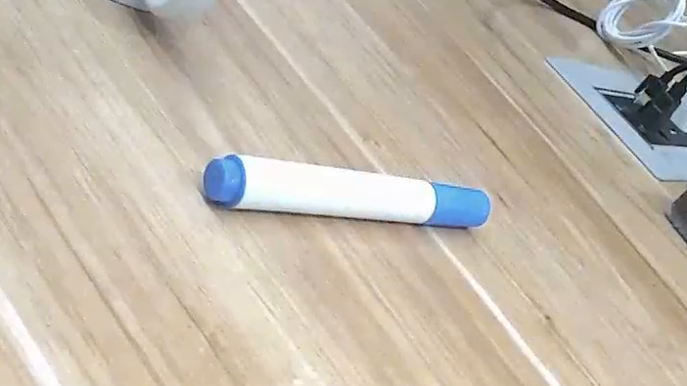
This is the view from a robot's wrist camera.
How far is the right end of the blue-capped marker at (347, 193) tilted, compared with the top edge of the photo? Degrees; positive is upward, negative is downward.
-6
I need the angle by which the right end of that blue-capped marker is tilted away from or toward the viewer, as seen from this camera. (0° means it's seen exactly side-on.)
away from the viewer by 42 degrees
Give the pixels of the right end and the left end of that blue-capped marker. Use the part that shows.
(490, 210) and (202, 178)
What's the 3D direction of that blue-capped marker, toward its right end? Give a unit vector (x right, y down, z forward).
[0.76, 0.08, 0.65]
